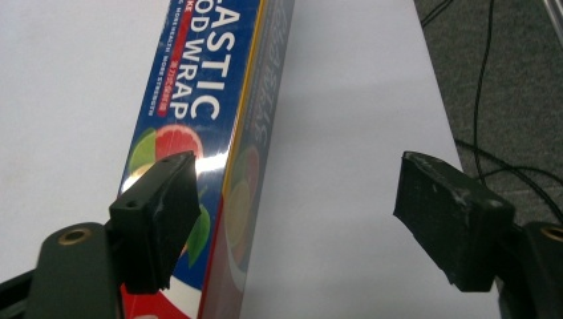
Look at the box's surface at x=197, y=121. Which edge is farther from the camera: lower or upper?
The upper edge
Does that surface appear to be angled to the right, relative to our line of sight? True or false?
False
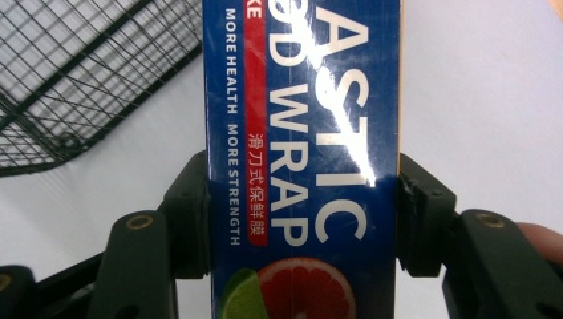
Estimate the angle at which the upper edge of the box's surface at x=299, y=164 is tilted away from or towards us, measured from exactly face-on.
Towards us by 8°
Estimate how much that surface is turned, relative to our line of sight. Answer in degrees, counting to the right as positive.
7
